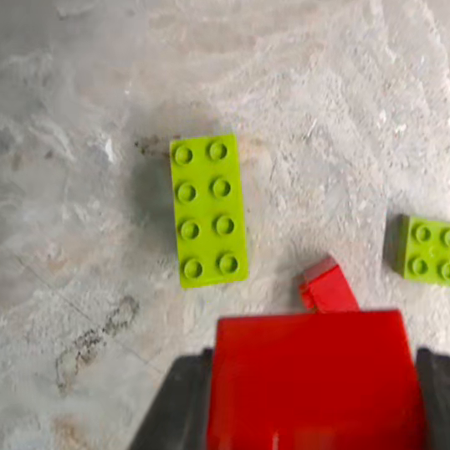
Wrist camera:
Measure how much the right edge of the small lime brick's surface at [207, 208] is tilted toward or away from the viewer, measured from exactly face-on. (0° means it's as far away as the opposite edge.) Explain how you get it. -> Normal (right, down, forward): (-0.07, 0.17, -0.98)
Result: toward by 6°
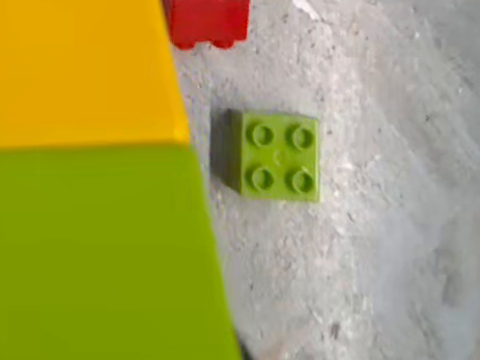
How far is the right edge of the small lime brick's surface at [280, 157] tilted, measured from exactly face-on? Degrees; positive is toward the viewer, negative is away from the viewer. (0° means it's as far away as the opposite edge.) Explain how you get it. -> Normal (right, down, forward): (0.21, 0.19, -0.96)
Result: -15
